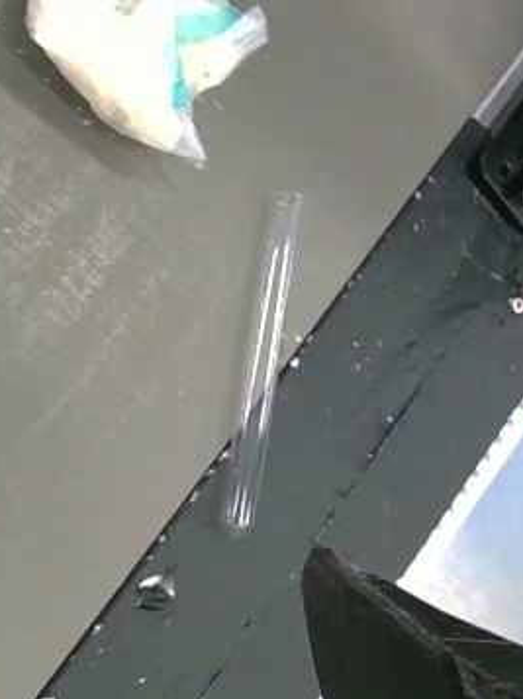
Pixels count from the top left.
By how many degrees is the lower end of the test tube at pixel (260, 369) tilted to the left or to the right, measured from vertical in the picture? 9° left
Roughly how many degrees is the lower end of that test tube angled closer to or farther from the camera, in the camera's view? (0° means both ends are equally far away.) 7° closer
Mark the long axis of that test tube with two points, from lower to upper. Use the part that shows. (234, 535) and (288, 192)
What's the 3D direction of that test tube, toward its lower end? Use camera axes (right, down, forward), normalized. [-0.14, 0.98, -0.14]
